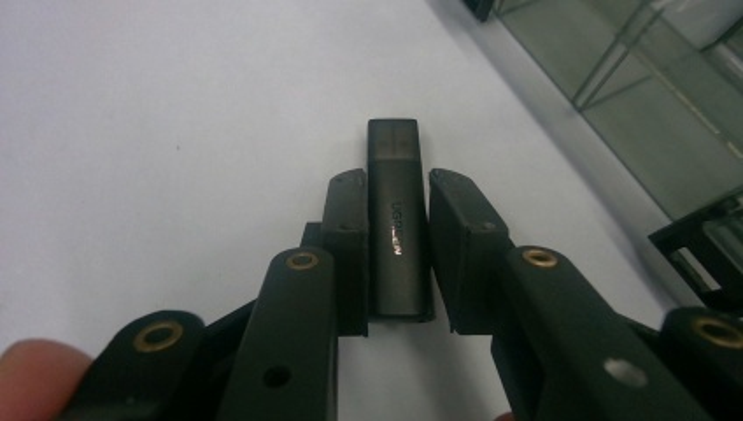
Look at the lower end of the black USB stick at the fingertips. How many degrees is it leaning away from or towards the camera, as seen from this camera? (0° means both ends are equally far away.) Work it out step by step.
Ends: lower [397, 322]; upper [394, 118]
Axis, upper to lower (right, down, forward): [-0.01, 0.93, -0.36]
Result: 21° towards.
